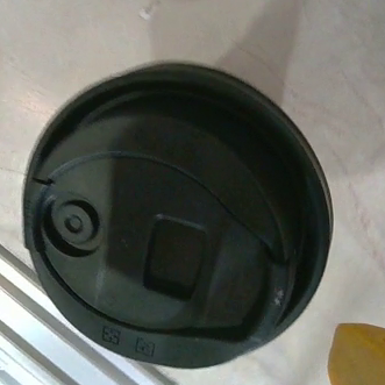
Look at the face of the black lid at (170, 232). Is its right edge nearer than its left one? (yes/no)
Yes.

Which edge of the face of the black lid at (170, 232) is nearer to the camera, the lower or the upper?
Upper.

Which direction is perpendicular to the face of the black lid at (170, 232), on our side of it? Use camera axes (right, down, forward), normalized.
(-0.21, 0.28, -0.94)

